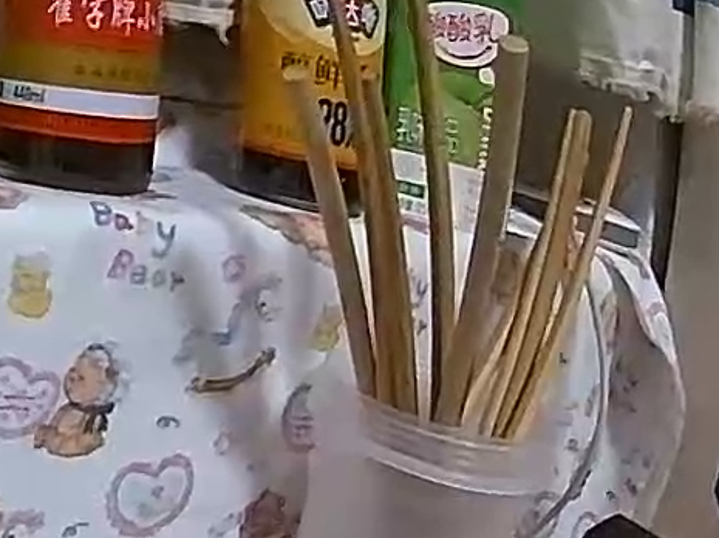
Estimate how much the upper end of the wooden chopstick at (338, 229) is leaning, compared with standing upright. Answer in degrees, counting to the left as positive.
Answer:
21
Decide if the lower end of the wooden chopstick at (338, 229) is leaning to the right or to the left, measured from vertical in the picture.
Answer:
Right.
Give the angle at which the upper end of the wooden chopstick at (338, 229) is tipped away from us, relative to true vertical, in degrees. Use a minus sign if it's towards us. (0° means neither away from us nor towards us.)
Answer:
-29
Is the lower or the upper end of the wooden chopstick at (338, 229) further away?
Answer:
Lower.
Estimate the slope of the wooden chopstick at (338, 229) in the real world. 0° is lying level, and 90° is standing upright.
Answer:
56°.
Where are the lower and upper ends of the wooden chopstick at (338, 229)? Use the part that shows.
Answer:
(367, 396) and (294, 66)
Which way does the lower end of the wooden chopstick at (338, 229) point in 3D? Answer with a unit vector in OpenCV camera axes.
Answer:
(0.16, 0.80, 0.59)
